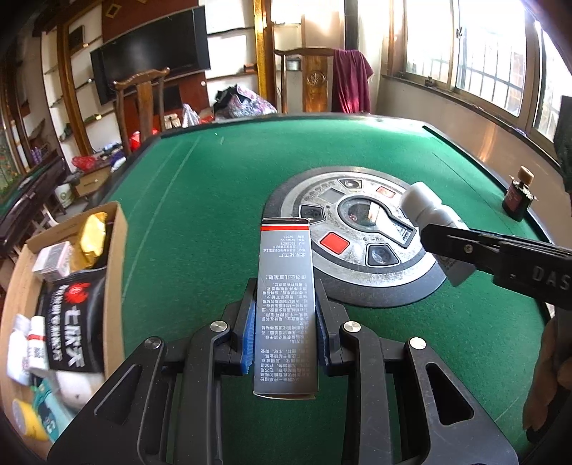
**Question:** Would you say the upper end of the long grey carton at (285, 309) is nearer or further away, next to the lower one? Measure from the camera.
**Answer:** further away

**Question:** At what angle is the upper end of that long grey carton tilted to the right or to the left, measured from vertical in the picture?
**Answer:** 1° to the right

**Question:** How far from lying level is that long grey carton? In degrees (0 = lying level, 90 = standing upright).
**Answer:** 11°

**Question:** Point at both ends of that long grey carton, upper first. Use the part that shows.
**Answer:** (286, 217) and (284, 399)

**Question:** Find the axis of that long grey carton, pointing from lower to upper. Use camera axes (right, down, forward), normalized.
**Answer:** (0.01, -0.82, 0.57)

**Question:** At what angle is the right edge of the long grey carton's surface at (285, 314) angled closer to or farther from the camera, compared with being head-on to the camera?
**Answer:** 2° closer to the camera

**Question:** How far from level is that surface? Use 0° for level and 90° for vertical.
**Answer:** 11°

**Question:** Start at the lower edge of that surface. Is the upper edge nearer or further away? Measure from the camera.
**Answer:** further away

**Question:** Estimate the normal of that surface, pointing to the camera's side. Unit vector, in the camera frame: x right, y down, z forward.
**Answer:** (-0.03, -0.56, -0.83)

